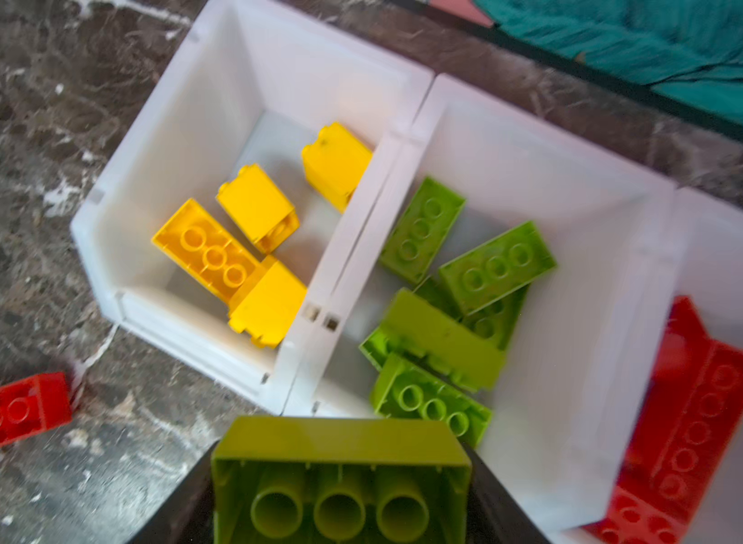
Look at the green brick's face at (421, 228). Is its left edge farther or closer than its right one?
Closer
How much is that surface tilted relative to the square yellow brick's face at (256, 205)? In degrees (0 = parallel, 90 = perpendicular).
1°
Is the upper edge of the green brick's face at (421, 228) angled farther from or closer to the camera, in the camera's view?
Farther from the camera
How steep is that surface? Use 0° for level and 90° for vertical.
2°
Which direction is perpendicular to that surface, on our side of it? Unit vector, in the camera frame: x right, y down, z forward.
x=0.10, y=-0.15, z=-0.98
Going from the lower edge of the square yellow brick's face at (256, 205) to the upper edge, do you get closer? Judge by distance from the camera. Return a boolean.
False
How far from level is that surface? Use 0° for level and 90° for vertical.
1°
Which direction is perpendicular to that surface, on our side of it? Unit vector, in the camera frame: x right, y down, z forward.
x=0.11, y=-0.16, z=-0.98
